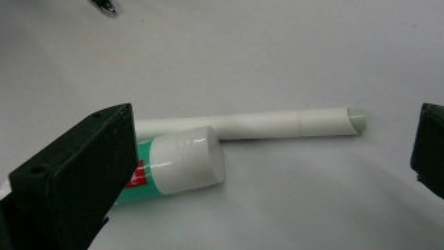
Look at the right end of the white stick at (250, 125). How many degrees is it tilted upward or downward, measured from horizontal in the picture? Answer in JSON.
{"direction": "up", "degrees": 1}
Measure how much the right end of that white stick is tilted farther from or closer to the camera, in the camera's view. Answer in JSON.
{"direction": "closer", "degrees": 12}
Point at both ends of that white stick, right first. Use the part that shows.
(365, 123) and (135, 126)
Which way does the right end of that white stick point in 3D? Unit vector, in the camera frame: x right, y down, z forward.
[0.96, -0.01, -0.28]
